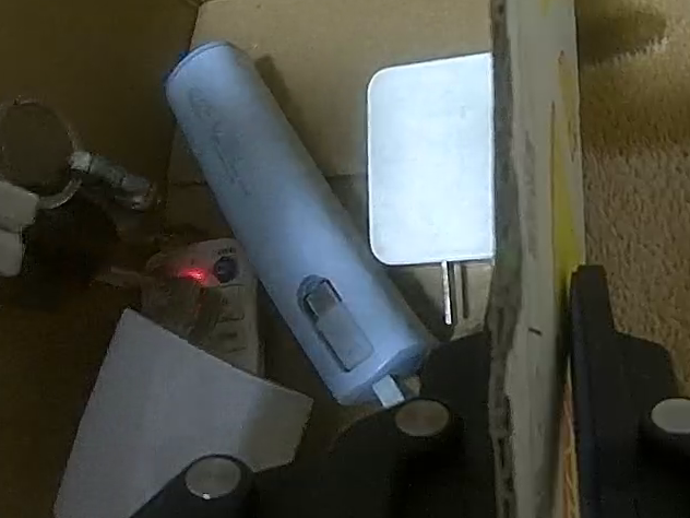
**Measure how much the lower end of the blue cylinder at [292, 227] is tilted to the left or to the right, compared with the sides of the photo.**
32 deg right

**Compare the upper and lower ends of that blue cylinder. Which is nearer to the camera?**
lower

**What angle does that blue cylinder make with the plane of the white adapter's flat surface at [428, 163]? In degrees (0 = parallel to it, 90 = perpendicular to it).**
1 deg

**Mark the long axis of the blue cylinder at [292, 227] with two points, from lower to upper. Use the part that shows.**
[407, 397] and [192, 49]

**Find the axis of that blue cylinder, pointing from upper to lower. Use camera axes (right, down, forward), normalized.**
x=0.52, y=0.78, z=-0.35

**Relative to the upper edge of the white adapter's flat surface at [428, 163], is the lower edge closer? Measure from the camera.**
yes

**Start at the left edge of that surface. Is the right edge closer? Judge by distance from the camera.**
yes

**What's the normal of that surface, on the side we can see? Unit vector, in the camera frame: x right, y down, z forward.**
x=-0.46, y=-0.07, z=-0.89

